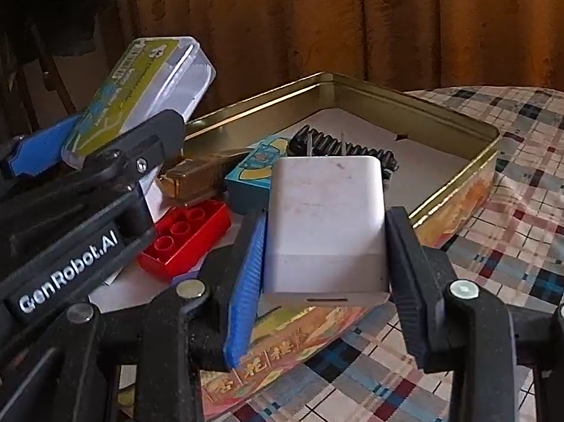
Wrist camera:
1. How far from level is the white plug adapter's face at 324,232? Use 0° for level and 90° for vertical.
25°
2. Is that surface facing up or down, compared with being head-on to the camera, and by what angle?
22° up
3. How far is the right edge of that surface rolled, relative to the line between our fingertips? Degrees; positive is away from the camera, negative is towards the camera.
0
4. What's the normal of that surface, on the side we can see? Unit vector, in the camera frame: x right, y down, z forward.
(-0.08, -0.42, -0.90)
